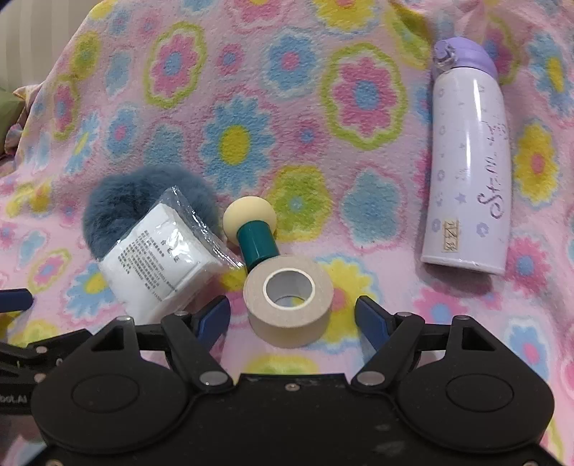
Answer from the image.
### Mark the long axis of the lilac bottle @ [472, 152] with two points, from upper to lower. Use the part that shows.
[456, 37] and [465, 269]

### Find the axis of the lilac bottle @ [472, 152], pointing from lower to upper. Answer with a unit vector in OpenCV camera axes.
[0.19, -0.98, 0.06]

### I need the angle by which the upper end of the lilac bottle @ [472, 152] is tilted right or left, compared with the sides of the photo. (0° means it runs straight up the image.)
Left by 2°

